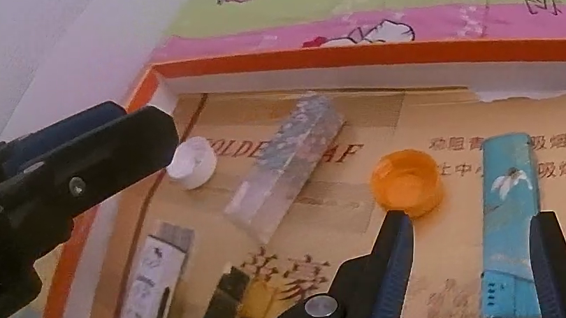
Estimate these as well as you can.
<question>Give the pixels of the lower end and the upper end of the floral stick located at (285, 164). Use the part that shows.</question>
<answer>(244, 232) and (329, 98)</answer>
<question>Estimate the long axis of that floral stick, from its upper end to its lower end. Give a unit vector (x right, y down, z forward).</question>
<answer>[-0.54, 0.80, -0.27]</answer>
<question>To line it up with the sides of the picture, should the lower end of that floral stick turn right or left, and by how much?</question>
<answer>Turn it right by 32°</answer>
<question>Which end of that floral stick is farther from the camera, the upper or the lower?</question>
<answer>Upper</answer>
